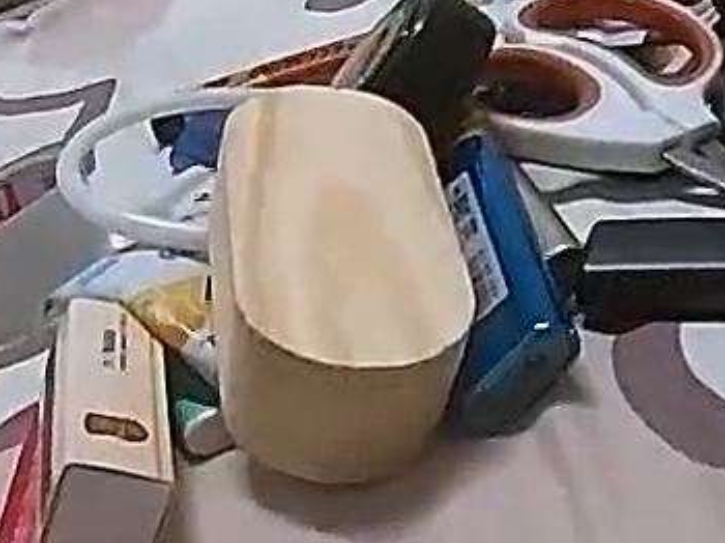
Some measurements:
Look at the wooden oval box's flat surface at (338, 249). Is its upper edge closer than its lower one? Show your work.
Normal (right, down, forward): x=0.14, y=-0.79, z=-0.60
Result: nope
